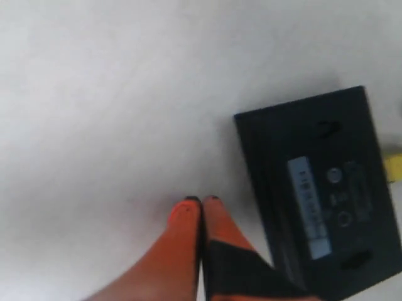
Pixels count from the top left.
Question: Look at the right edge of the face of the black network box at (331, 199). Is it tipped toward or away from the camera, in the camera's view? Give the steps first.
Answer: Normal (right, down, forward): [0.29, 0.05, -0.95]
Result: Away from the camera

